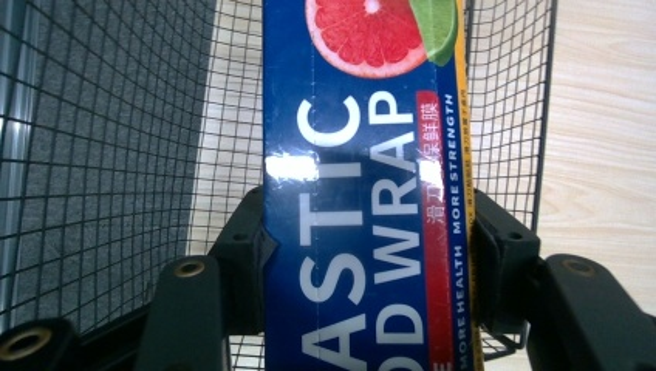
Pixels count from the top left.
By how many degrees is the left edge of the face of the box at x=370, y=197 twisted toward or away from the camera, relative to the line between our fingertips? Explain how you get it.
Normal (right, down, forward): [-0.02, -0.05, -1.00]
Line between the fingertips: [1.00, 0.00, 0.00]
Result: Away by 1°

